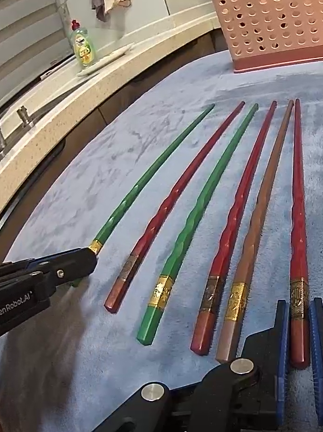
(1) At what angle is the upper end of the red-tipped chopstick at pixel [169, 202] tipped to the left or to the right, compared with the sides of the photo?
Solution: right by 33 degrees
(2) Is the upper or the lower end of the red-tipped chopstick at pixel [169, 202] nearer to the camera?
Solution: lower
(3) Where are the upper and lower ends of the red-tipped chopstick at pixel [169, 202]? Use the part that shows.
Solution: [244, 101] and [109, 311]
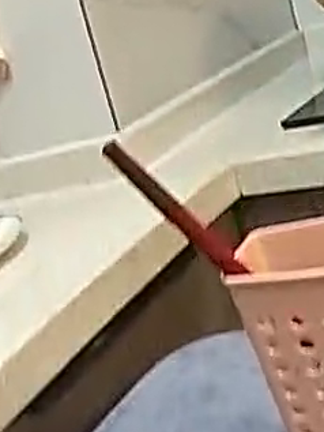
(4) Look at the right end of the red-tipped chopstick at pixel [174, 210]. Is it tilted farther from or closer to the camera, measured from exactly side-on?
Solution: farther
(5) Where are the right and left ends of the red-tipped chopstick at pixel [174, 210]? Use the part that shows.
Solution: [243, 275] and [105, 144]
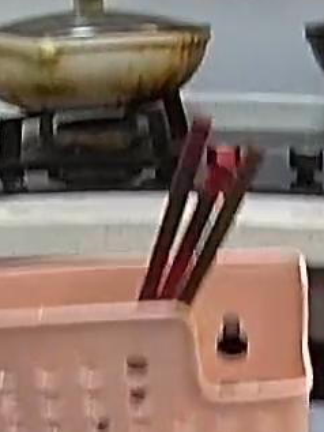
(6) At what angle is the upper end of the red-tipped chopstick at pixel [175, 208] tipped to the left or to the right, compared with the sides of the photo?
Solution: right by 17 degrees
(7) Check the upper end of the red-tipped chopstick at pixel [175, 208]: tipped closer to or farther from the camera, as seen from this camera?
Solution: closer
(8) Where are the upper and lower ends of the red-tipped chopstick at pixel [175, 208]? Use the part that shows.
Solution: [202, 116] and [147, 301]
